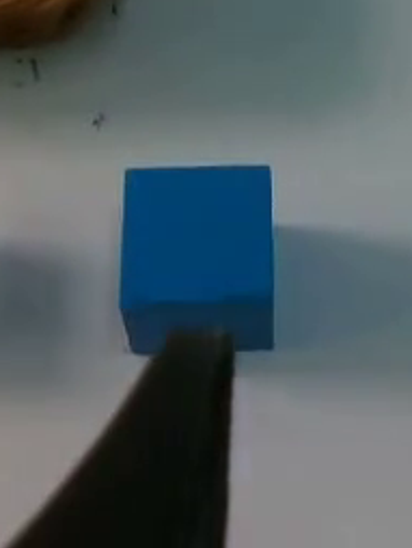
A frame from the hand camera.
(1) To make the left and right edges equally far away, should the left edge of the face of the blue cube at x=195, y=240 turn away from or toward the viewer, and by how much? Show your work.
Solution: Normal (right, down, forward): x=-0.04, y=-0.41, z=-0.91
Result: turn it 3° toward the viewer
